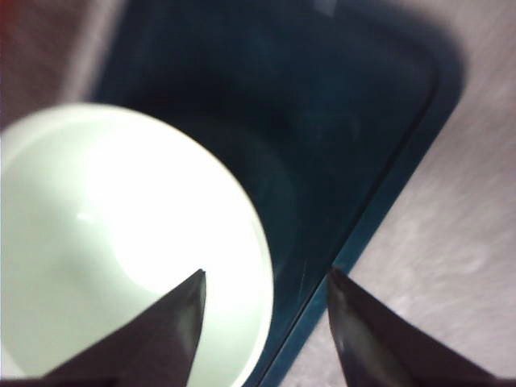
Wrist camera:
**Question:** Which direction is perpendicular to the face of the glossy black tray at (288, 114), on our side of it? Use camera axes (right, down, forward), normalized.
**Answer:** [-0.17, 0.19, -0.97]

